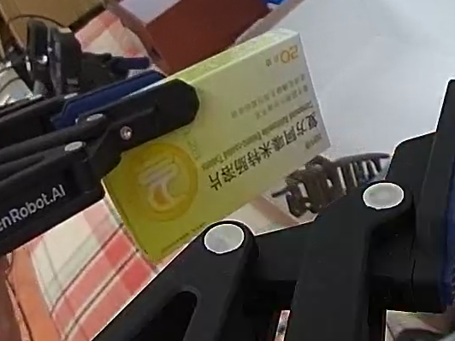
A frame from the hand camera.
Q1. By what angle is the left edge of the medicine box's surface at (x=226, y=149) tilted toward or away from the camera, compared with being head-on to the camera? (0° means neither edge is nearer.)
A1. Toward the camera by 27°

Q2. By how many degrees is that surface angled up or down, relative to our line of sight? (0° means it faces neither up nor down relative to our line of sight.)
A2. Down by 17°

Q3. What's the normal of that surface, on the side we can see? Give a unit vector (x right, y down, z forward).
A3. (0.45, 0.28, -0.85)

